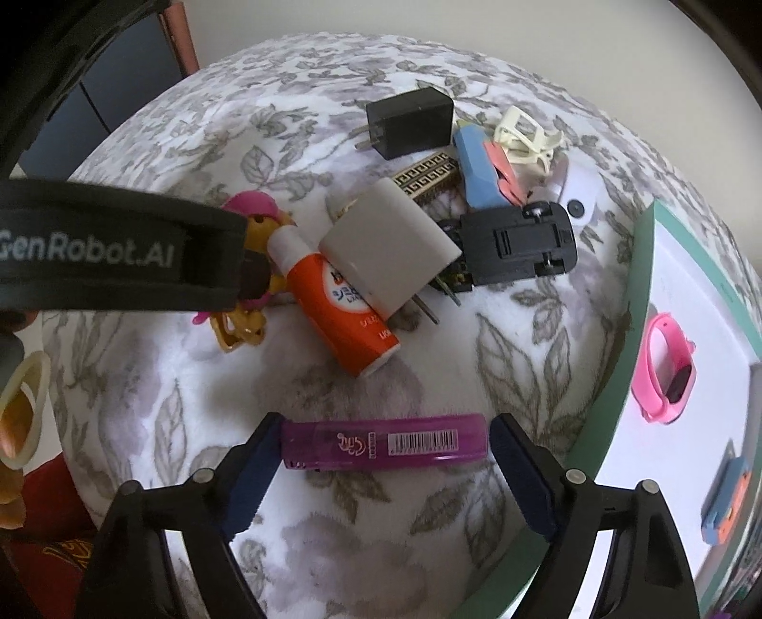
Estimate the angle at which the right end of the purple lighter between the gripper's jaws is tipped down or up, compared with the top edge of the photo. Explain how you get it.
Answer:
Ends: right <488, 434>; left <281, 448>
Result: Up by 4°.
